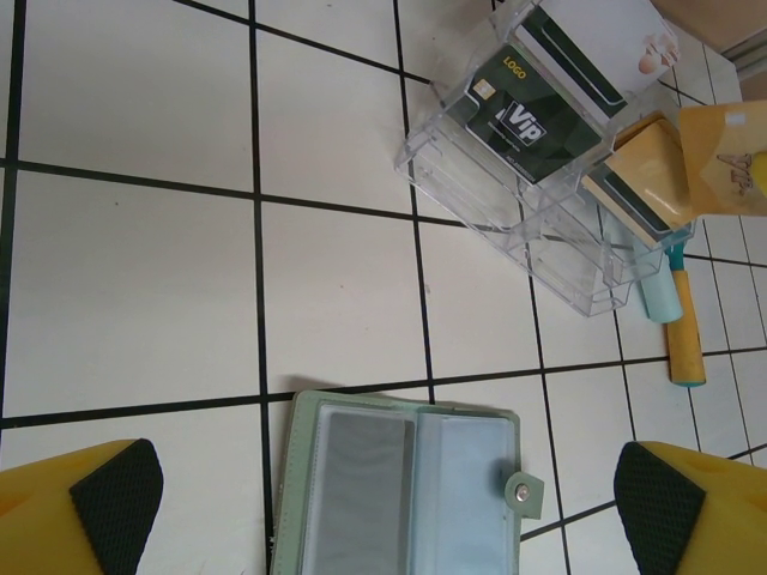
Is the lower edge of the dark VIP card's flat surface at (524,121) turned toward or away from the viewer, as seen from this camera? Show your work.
Normal (right, down, forward): (-0.16, 0.77, -0.61)
Result: Away from the viewer

